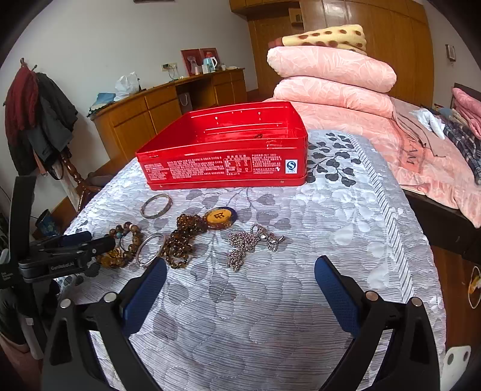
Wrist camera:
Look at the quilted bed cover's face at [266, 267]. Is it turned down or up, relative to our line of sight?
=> Up.
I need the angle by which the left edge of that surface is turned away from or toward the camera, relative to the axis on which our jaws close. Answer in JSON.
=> {"direction": "away", "degrees": 9}
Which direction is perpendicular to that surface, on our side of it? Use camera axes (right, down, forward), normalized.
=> (-0.14, -0.77, -0.63)
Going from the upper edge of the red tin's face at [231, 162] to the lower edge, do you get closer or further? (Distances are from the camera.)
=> Further.
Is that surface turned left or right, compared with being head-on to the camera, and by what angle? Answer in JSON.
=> {"direction": "left", "degrees": 12}
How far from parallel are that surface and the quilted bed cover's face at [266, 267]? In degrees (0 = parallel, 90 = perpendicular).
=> 89 degrees.
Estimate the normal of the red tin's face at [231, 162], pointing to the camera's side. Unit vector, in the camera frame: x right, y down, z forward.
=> (-0.14, 0.63, -0.76)
